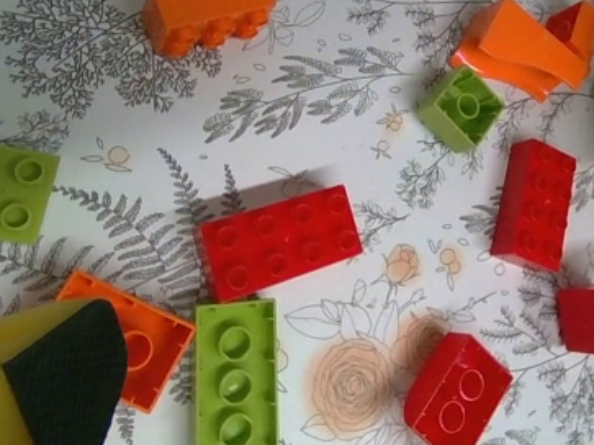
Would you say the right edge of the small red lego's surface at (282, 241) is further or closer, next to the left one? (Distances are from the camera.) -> Further
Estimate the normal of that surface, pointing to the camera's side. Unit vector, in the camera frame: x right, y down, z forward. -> x=0.32, y=-0.06, z=-0.95
